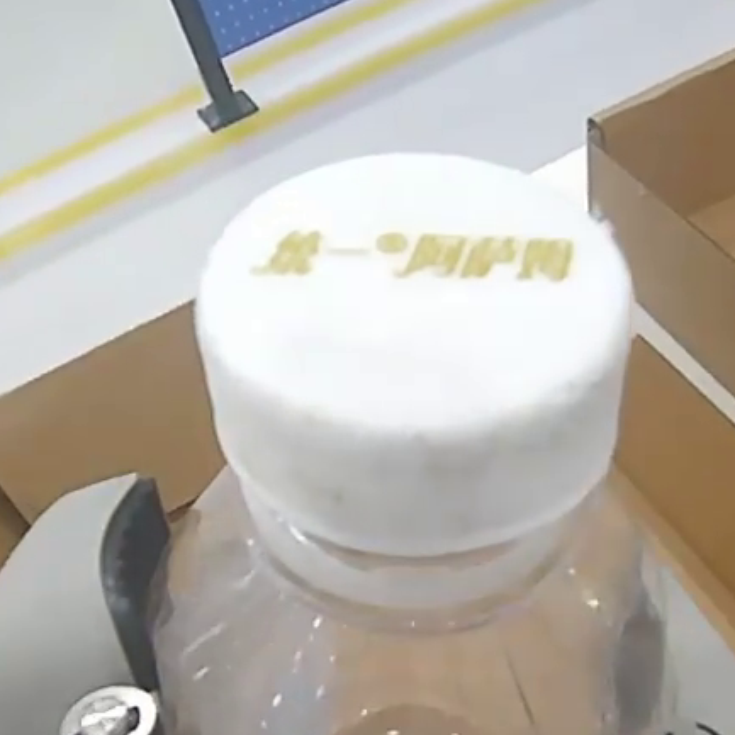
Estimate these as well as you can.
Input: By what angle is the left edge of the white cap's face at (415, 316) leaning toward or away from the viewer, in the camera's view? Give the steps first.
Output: Normal (right, down, forward): (-0.06, -0.68, -0.73)
Result: 1 degree away from the viewer
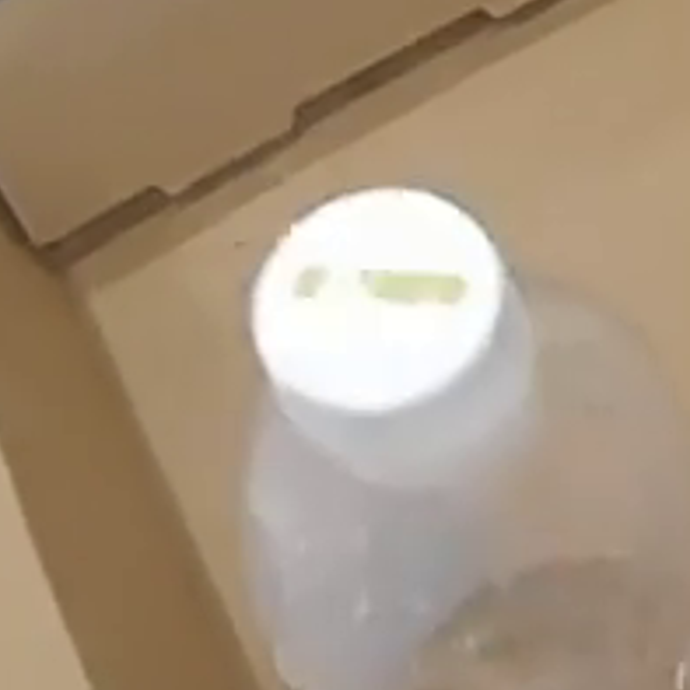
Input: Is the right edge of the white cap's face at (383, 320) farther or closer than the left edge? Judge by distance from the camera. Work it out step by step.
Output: Normal (right, down, forward): (-0.18, -0.44, -0.88)
Result: closer
